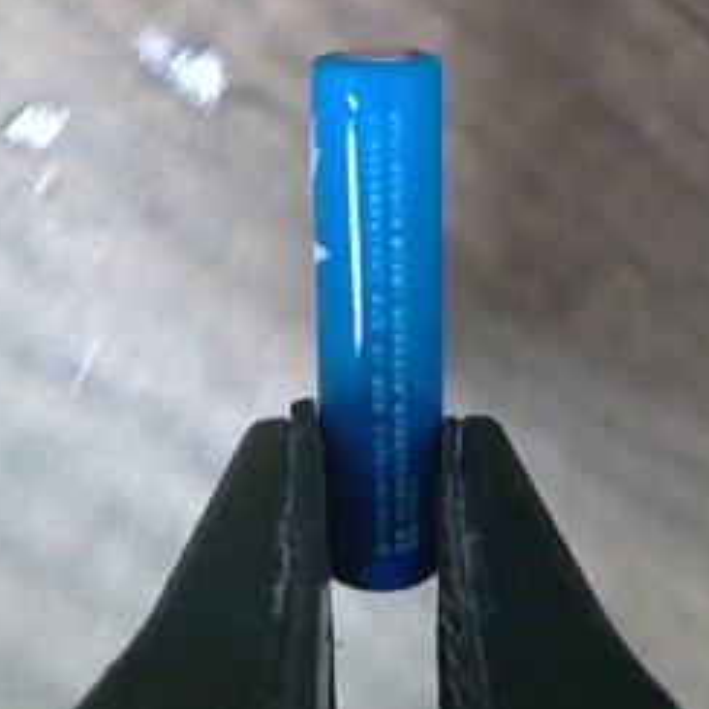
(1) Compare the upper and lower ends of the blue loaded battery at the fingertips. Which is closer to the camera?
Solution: the upper end
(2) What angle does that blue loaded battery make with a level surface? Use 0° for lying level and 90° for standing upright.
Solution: 4 deg
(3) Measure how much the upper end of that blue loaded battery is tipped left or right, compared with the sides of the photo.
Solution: 1 deg left
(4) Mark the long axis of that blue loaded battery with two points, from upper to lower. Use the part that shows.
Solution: 380,51 and 387,587
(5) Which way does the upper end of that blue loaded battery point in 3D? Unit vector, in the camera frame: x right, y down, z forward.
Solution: [-0.02, -0.93, -0.36]
